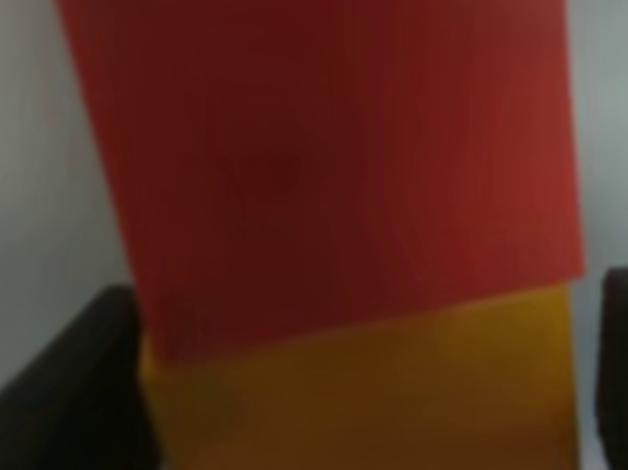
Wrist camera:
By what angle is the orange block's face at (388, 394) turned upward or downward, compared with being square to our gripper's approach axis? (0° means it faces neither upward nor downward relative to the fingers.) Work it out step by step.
Normal (right, down, forward): (0.10, 0.56, -0.82)
Fingers: (0.01, -0.52, 0.85)
Result: Down by 3 degrees.

